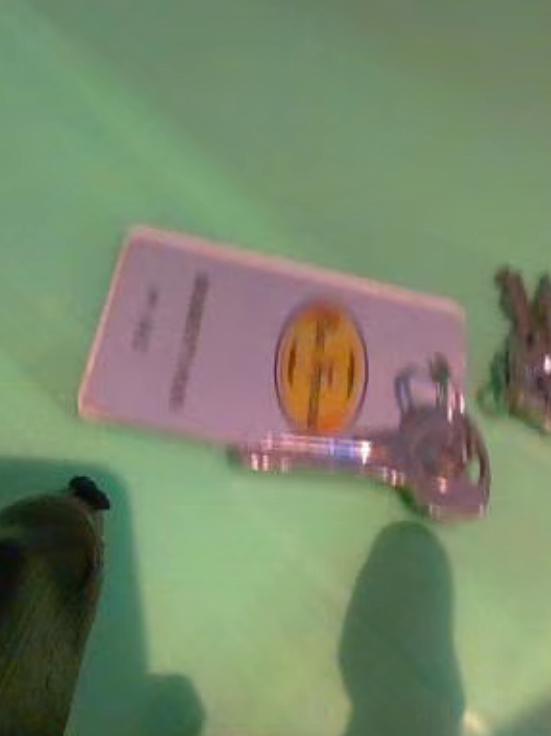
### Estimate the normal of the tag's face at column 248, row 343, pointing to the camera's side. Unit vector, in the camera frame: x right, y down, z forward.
[0.24, -0.57, -0.79]

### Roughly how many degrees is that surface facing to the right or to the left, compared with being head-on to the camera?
15° to the right

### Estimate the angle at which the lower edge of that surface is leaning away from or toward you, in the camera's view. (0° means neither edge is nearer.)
38° toward me

